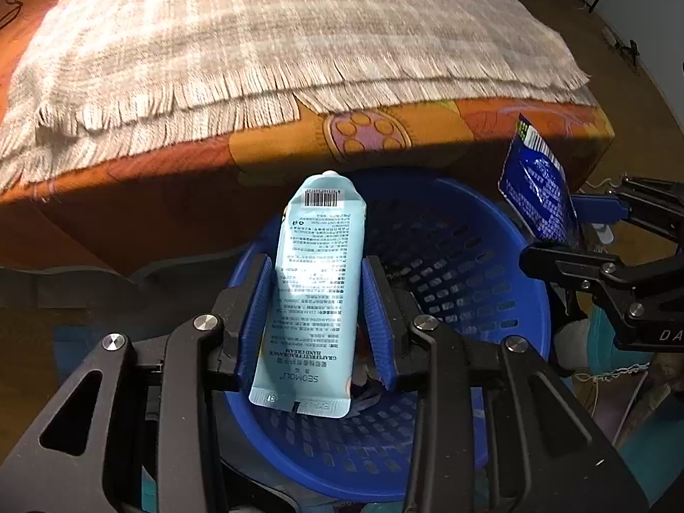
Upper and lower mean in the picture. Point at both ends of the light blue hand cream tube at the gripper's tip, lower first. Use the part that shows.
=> 297,414 and 329,171
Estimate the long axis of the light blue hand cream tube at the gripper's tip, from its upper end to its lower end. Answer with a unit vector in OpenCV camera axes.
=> [-0.09, 0.96, -0.28]
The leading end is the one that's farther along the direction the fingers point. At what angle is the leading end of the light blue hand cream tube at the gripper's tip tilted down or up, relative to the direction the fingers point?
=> 46 deg up.
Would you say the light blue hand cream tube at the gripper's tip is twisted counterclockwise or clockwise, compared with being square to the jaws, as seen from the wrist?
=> Clockwise.
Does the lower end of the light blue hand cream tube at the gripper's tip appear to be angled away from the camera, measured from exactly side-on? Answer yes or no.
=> No.
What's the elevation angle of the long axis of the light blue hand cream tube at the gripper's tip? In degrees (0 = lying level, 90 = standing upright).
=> 1 deg.
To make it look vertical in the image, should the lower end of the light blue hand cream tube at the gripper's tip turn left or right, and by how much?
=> Turn it 7 deg right.
